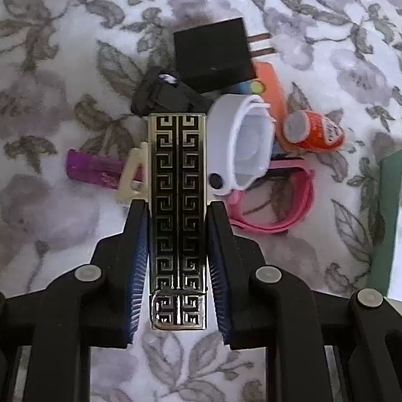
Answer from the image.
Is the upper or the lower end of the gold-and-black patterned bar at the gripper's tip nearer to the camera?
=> the upper end
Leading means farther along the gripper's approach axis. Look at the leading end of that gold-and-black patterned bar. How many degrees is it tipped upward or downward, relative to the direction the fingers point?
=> upward by 65°
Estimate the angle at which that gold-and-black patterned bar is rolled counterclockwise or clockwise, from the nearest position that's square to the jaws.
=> 0°
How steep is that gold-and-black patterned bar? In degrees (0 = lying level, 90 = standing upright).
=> 12°
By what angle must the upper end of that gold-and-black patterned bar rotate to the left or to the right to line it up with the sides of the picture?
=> 0°
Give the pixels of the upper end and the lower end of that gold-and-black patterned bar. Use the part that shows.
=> (177, 114) and (177, 329)
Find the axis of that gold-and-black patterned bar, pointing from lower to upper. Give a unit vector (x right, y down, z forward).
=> (-0.01, -1.00, -0.07)
